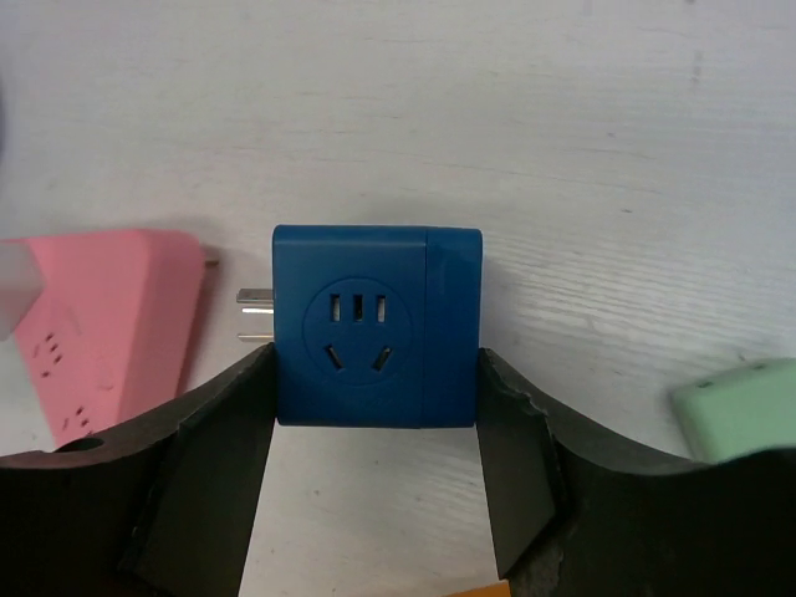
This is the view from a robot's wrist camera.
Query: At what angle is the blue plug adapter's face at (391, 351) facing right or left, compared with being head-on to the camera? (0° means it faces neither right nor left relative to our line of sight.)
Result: 0°
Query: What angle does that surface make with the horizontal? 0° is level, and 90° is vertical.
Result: 20°
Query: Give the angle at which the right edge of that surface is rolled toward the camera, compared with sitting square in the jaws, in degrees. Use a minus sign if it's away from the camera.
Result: -1
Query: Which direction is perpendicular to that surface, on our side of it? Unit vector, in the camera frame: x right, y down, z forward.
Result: (0.01, 0.06, -1.00)
